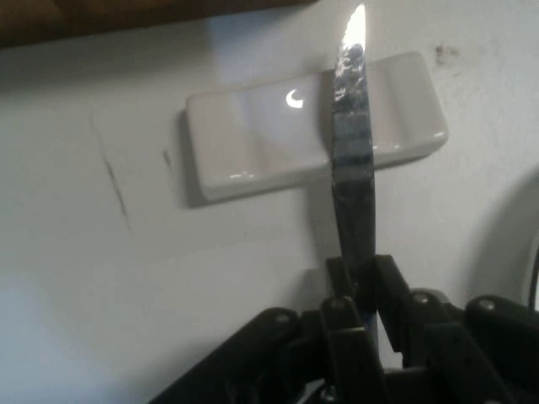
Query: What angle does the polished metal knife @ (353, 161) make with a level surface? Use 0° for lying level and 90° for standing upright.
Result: 1 degree
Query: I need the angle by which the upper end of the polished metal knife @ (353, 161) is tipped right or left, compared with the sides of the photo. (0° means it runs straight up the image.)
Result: Left by 2 degrees
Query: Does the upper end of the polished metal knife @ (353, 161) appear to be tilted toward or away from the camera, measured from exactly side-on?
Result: Away from the camera
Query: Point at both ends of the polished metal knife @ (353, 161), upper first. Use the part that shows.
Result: (348, 4) and (359, 311)
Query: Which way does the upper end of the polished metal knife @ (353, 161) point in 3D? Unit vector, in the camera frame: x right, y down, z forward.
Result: [0.00, -0.98, 0.18]
